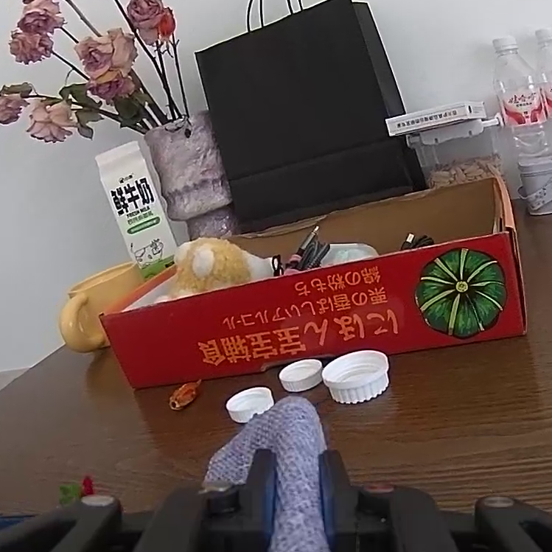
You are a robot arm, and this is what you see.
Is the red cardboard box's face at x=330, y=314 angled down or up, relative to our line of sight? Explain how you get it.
Normal (right, down, forward): (-0.32, 0.36, -0.87)
Result: down
